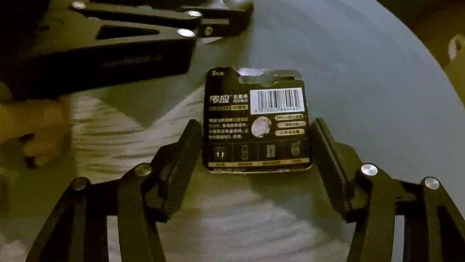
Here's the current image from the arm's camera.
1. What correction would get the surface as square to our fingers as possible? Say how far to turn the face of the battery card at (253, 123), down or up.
Turn it down by 41 degrees.
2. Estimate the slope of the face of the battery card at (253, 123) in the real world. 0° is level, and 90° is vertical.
5 degrees.
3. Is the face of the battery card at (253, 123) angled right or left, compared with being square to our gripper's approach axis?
Left.
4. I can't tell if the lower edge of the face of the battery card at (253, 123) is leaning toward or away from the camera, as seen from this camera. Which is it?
Toward.
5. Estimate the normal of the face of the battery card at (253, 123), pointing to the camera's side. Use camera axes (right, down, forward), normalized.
x=-0.20, y=-0.18, z=-0.96
